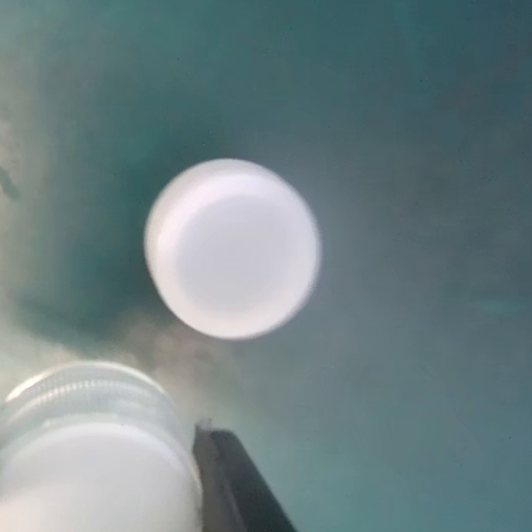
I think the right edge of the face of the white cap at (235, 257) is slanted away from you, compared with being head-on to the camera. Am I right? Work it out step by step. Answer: Normal (right, down, forward): (0.32, 0.33, -0.89)
Result: Yes.
